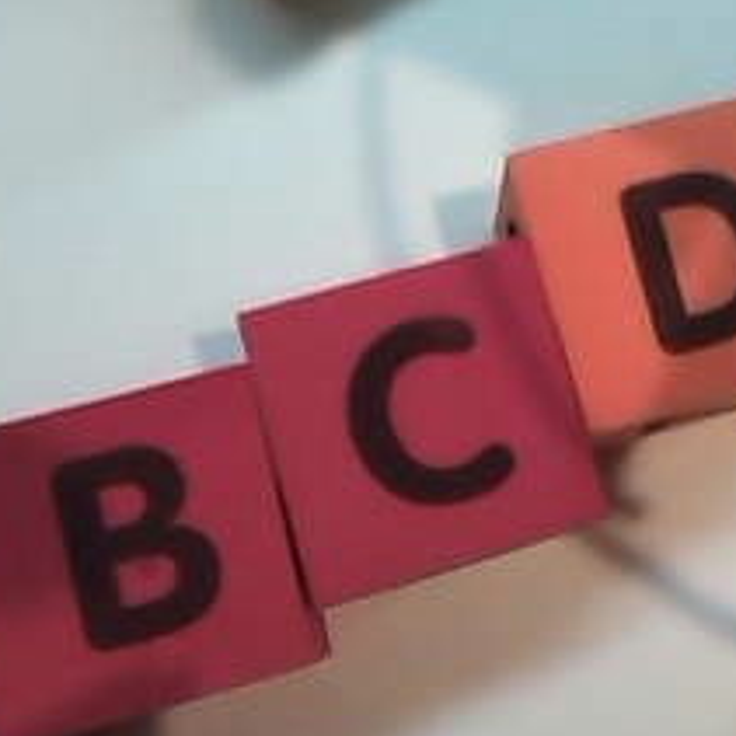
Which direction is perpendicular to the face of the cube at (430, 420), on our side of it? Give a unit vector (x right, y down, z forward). x=-0.02, y=-0.12, z=-0.99
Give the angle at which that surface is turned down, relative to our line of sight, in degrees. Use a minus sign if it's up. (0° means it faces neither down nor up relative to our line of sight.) -5
